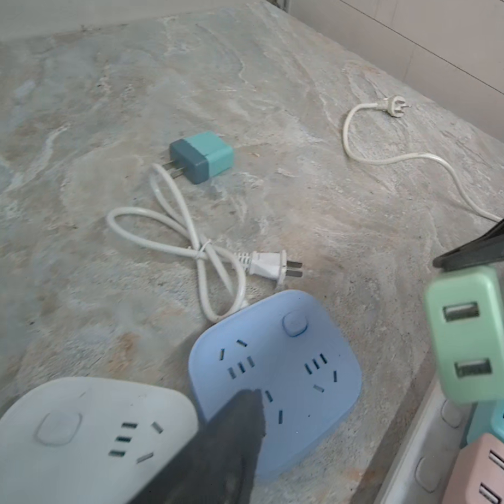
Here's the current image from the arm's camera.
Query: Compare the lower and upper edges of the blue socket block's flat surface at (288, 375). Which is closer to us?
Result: the lower edge
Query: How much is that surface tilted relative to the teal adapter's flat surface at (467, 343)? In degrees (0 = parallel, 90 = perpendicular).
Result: 53°
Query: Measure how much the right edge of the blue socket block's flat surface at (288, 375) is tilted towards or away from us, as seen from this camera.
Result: 5° away from us
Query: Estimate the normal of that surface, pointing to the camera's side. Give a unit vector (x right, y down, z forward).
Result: [0.03, -0.60, -0.80]
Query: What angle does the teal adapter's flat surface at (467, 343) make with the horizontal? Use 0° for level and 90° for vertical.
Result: 54°
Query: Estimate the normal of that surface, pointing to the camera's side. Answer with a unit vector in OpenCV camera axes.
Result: [-0.58, 0.05, -0.81]
